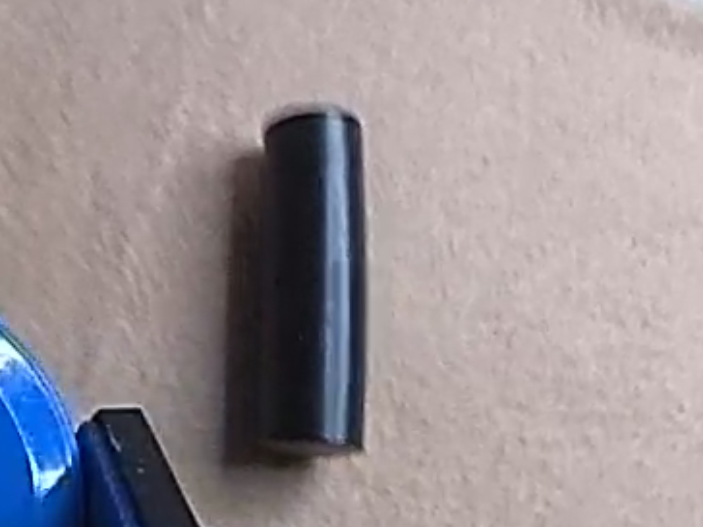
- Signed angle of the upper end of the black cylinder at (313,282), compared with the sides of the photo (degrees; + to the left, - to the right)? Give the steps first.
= Ends: upper (309,108); lower (310,455)
Result: 0
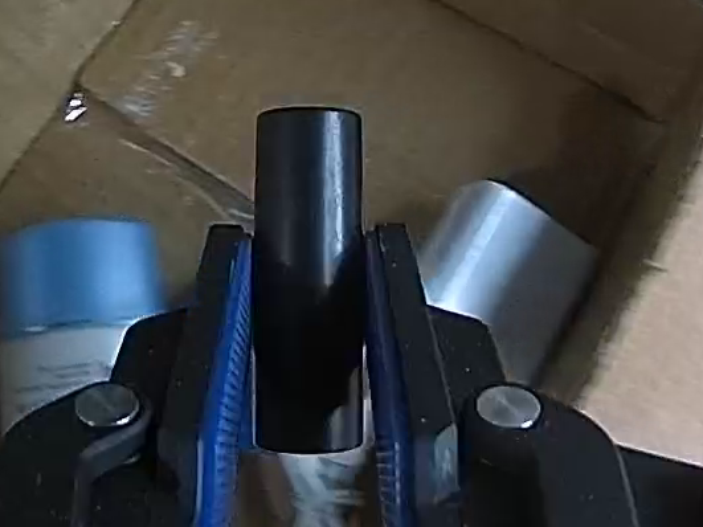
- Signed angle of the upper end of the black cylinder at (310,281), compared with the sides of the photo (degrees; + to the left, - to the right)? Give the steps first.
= Ends: upper (304,107); lower (316,453)
Result: 2
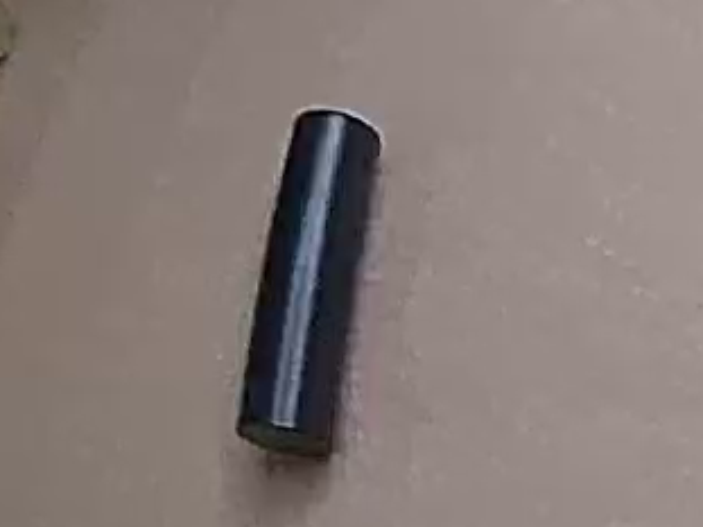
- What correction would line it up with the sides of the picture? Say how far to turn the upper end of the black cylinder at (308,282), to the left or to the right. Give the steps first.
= Ends: upper (342,112); lower (284,453)
Result: Turn it left by 10°
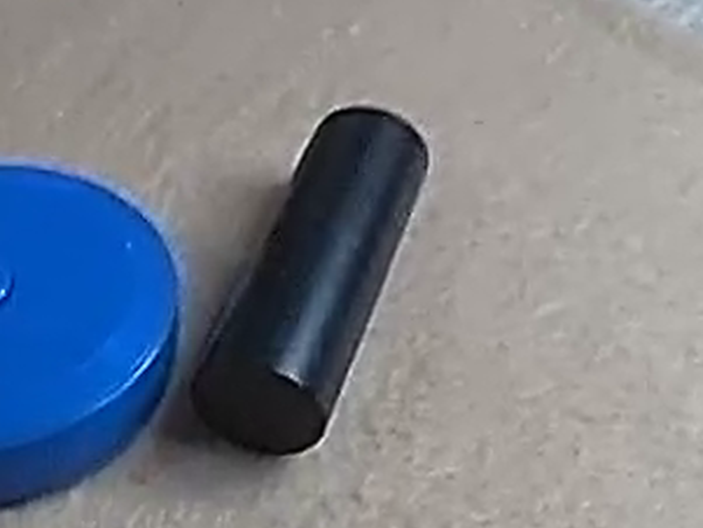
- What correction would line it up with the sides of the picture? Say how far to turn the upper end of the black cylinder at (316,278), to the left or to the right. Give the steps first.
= Ends: upper (388,112); lower (245,446)
Result: Turn it left by 23°
